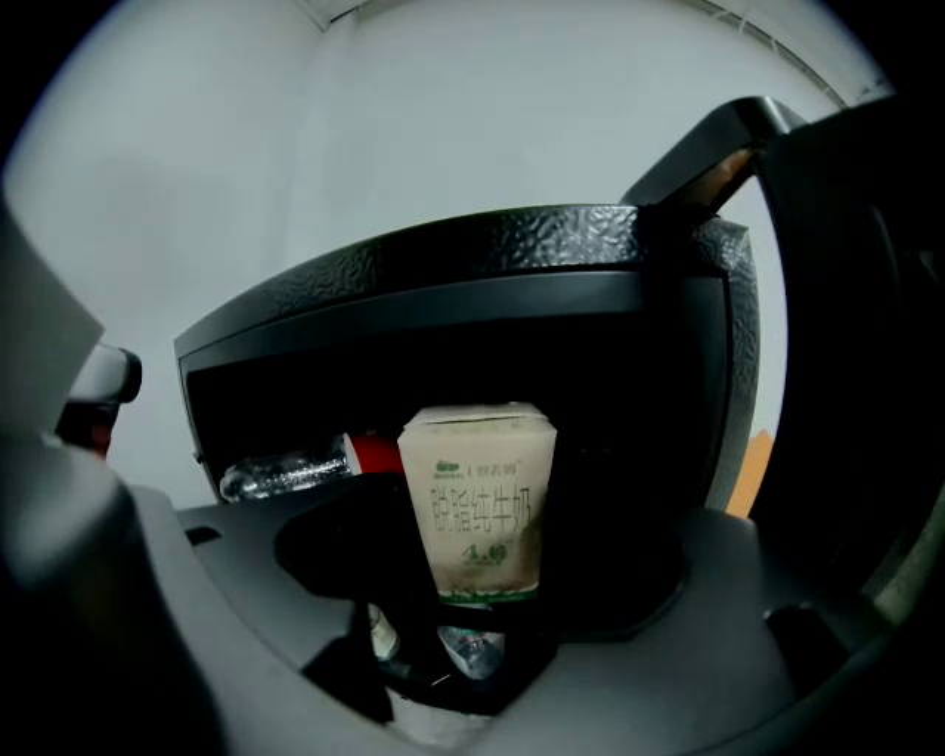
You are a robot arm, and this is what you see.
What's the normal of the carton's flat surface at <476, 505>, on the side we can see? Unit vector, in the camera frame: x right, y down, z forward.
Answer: (-0.06, 0.12, -0.99)
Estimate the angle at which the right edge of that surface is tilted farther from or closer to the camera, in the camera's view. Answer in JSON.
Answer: {"direction": "closer", "degrees": 3}
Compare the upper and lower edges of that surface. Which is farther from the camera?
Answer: Lower.
